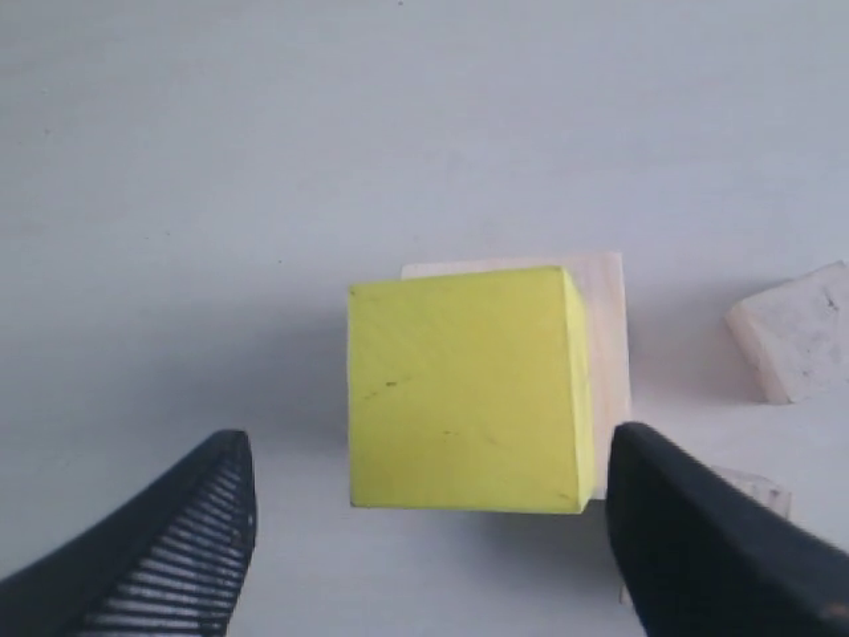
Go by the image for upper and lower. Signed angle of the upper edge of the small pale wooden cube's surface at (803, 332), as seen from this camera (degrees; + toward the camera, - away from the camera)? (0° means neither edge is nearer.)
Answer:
-4
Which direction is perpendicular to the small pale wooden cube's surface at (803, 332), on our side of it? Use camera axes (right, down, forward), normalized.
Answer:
[-0.31, -0.09, -0.95]
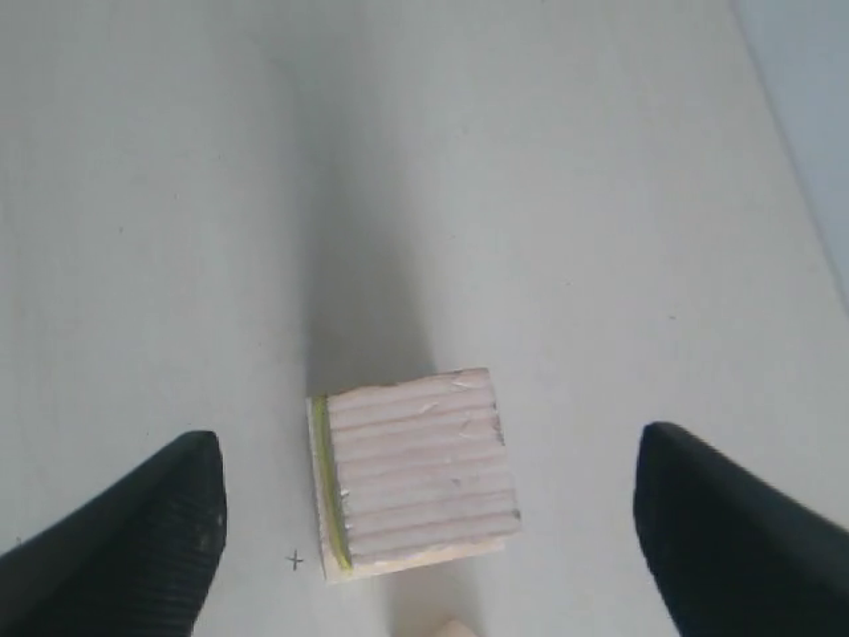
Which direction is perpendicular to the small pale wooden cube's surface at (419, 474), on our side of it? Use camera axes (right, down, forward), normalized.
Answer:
[0.15, -0.22, -0.96]
